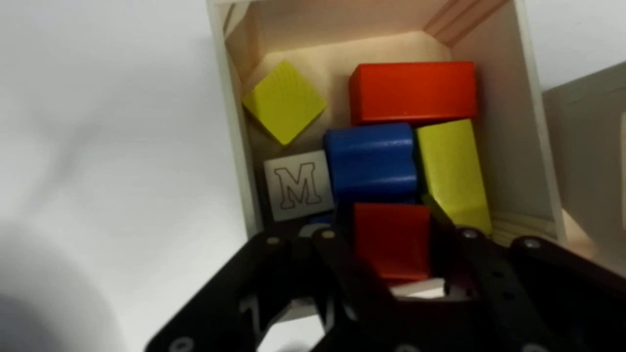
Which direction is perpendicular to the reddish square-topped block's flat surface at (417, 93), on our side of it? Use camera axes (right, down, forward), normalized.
(0.07, -0.01, -1.00)
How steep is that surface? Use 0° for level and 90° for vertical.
2°.
